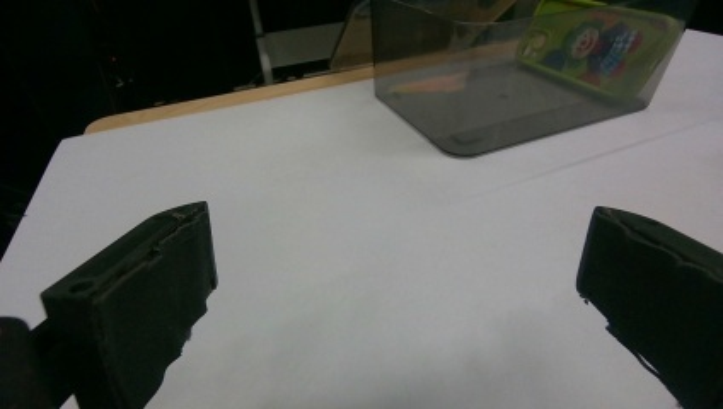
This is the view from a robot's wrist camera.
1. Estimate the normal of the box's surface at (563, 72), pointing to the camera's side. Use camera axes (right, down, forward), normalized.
x=0.38, y=0.56, z=-0.73
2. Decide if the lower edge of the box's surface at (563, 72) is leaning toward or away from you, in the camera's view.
Away from me.
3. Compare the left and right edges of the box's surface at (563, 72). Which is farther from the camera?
The right edge.
